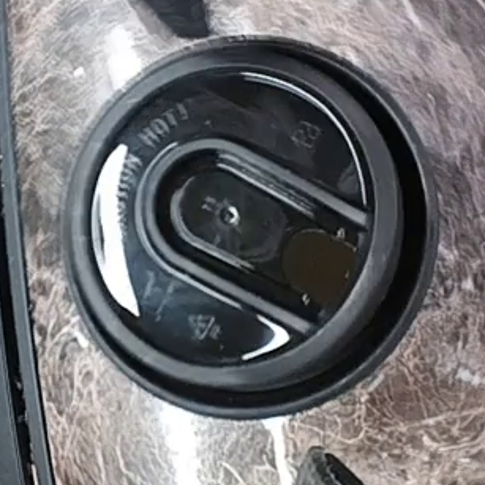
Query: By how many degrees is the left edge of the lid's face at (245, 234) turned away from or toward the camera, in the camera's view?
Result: 4 degrees away
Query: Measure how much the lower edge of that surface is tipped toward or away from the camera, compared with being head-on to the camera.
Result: 7 degrees toward
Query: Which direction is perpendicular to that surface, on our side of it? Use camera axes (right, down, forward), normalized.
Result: (-0.07, -0.11, -0.99)
